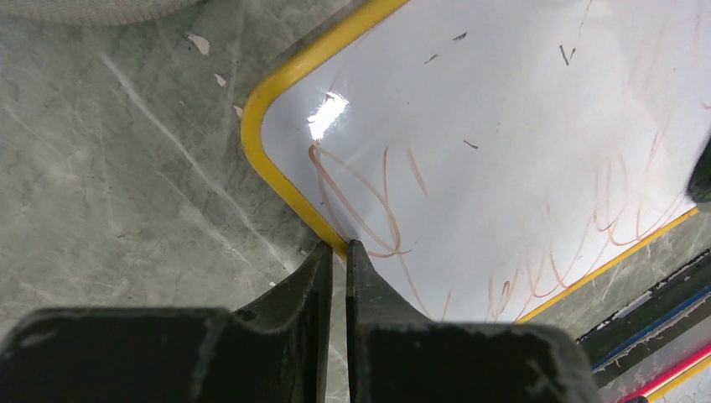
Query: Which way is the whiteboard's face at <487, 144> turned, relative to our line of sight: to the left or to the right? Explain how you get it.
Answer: Normal (right, down, forward): [0.29, 0.53, -0.79]
Result: To the right.
